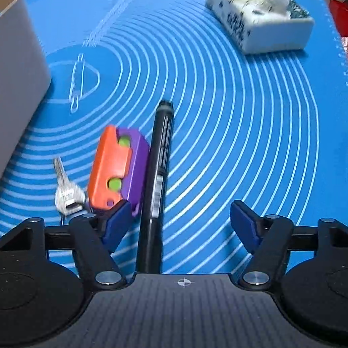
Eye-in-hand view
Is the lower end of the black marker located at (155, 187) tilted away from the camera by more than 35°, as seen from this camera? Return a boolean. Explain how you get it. Ends: lower (146, 273); upper (166, 100)
Axis, upper to lower (right, down, forward): (-0.08, 0.92, -0.39)
Result: false
